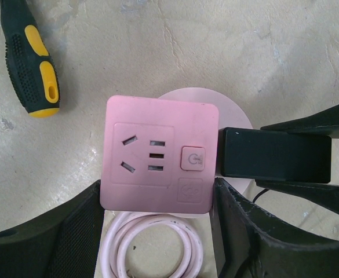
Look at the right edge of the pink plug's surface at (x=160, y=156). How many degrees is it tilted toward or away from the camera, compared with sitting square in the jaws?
5 degrees away from the camera
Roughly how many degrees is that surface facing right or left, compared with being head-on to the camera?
2 degrees right
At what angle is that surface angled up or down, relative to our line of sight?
7 degrees down
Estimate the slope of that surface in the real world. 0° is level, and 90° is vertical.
8 degrees
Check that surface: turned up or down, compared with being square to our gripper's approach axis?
Up
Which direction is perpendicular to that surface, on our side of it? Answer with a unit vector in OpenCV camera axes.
[0.07, 0.05, -1.00]
